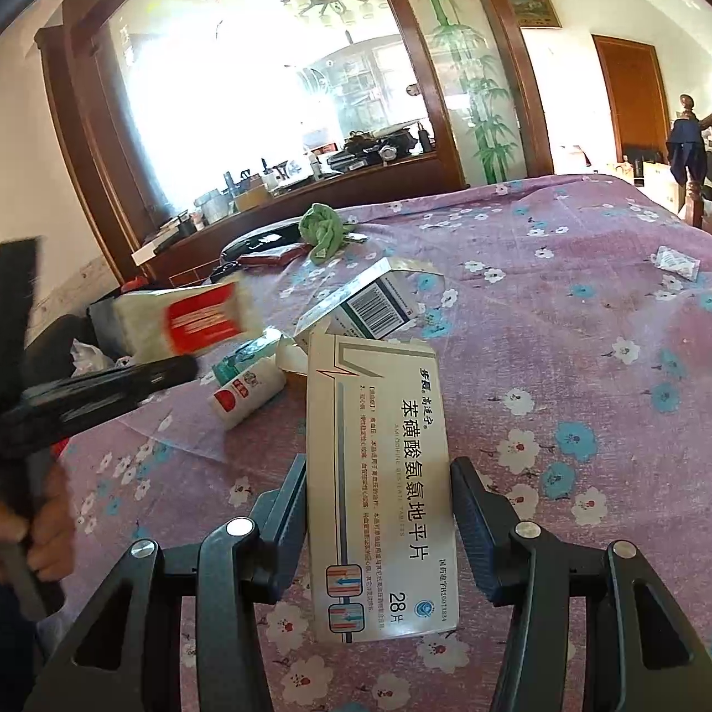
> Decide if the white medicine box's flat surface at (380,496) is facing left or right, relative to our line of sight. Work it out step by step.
Normal (right, down, forward): [0.23, -0.47, -0.85]
Result: right
